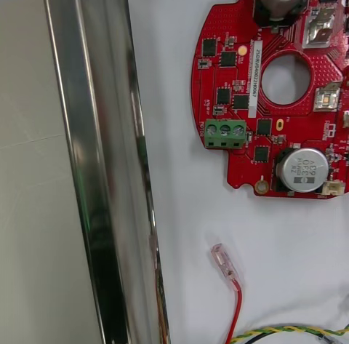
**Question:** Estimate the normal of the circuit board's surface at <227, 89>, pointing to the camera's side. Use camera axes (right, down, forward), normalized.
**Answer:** [-0.16, 0.03, -0.99]

